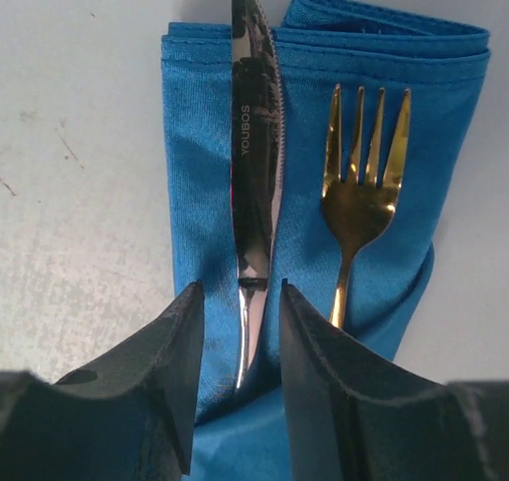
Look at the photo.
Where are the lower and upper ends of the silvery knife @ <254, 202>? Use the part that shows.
<250, 390> and <258, 0>
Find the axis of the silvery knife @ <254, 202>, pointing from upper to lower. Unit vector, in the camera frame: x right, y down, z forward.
[-0.02, 0.85, 0.52]
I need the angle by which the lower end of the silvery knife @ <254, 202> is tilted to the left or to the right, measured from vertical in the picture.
1 deg left
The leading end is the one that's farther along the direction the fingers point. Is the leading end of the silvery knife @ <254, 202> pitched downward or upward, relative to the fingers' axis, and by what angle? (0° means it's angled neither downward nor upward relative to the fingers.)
70 deg up
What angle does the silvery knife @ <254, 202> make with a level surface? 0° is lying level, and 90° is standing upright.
4 deg
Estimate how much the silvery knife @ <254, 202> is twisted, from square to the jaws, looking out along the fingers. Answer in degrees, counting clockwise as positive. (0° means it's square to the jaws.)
0
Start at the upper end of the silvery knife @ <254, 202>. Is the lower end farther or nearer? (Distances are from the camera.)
farther
